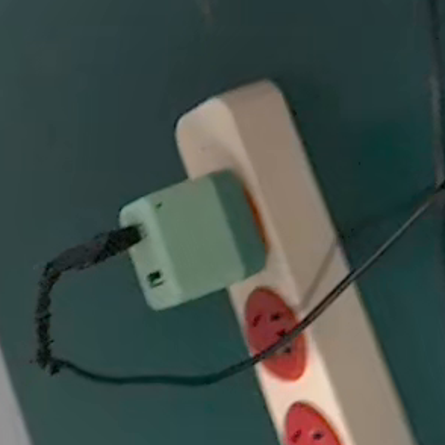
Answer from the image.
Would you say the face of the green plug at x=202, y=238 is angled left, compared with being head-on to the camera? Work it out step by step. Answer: Normal (right, down, forward): x=0.43, y=-0.16, z=-0.89
Result: No.
